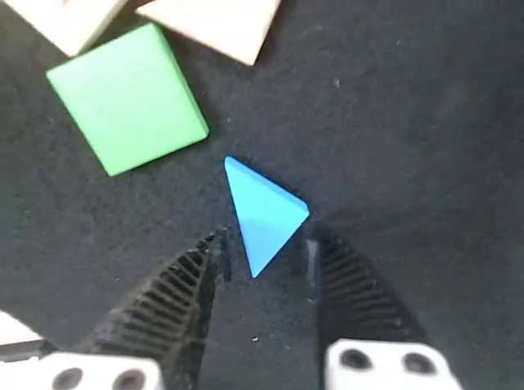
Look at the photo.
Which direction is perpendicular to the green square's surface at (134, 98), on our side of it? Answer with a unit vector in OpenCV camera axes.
[0.05, 0.40, -0.92]
